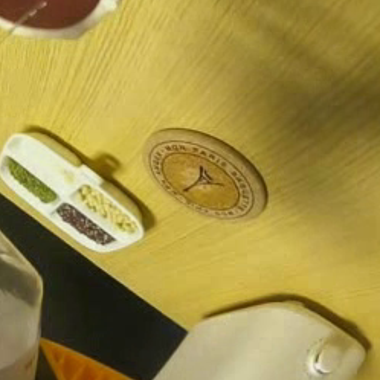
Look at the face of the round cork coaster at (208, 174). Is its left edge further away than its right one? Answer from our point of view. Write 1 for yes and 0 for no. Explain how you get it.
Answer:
Normal (right, down, forward): (-0.46, 0.69, -0.55)
Result: 1
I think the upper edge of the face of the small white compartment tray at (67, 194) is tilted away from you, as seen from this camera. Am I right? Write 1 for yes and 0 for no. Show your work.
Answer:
Normal (right, down, forward): (-0.48, 0.66, -0.59)
Result: 0
